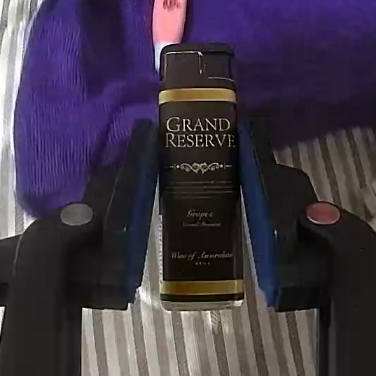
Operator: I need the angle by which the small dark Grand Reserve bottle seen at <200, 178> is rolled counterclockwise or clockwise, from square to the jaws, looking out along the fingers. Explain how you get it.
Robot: Ends: upper <198, 45>; lower <201, 309>
Axis, lower to upper (right, down, forward): x=0.00, y=-1.00, z=0.09
Fingers: x=0.01, y=-0.61, z=0.79
Result: 1° counterclockwise
